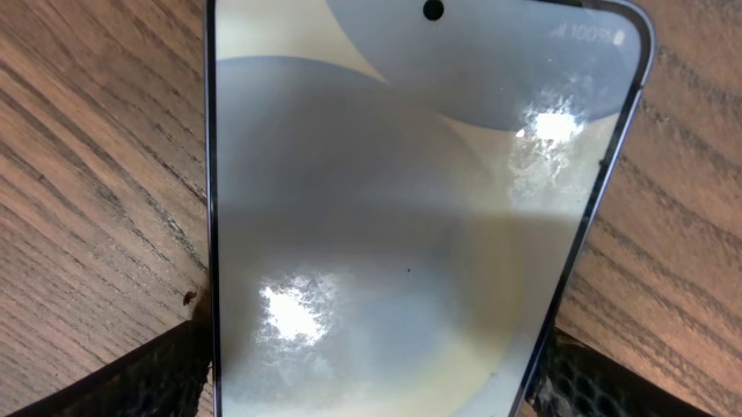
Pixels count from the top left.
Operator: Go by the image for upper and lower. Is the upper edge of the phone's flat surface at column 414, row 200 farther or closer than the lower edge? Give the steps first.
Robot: Normal (right, down, forward): x=-0.01, y=0.34, z=-0.94
Result: closer
